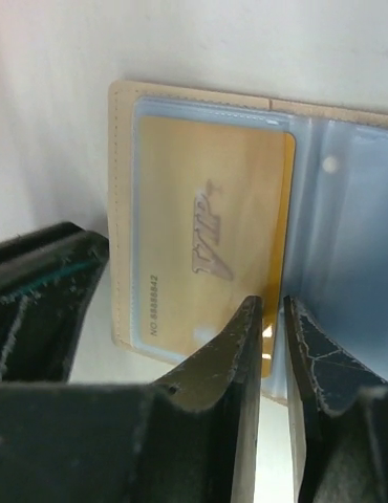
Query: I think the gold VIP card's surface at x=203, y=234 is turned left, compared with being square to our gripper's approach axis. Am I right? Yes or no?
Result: Yes.
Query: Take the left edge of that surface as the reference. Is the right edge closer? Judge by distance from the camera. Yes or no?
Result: Yes.
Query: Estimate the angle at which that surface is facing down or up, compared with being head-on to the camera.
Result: Down by 14°.
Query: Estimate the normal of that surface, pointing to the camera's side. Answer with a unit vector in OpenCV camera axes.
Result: [-0.55, 0.23, -0.80]
